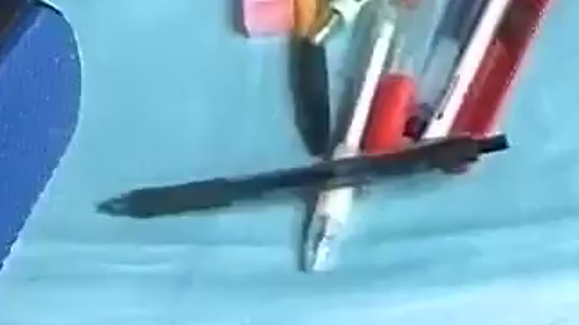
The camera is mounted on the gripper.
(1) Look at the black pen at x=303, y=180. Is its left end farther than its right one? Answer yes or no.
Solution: Yes
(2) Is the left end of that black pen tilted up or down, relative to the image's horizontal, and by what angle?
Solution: 9° down
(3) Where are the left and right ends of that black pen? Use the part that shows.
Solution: x=99, y=207 and x=506, y=141
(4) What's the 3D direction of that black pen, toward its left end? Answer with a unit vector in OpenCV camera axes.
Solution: (-0.96, 0.18, 0.20)
